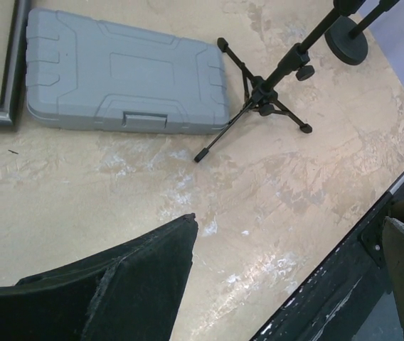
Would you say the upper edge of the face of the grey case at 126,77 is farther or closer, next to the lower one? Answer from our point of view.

Farther

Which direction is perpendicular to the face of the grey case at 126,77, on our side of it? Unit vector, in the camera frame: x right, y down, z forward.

[0.27, -0.26, -0.93]

